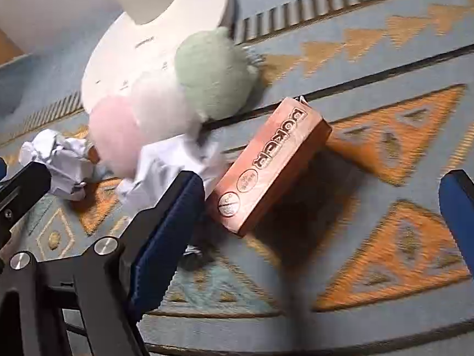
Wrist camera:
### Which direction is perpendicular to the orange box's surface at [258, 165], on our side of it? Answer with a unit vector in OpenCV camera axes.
[-0.36, -0.21, -0.91]

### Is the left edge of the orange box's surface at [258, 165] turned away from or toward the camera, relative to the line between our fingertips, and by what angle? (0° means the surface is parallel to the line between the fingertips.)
Away by 8 degrees

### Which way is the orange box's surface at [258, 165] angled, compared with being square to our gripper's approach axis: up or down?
Up

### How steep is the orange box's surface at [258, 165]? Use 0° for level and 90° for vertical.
12 degrees

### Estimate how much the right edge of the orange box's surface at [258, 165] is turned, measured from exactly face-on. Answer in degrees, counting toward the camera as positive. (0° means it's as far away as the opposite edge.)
18

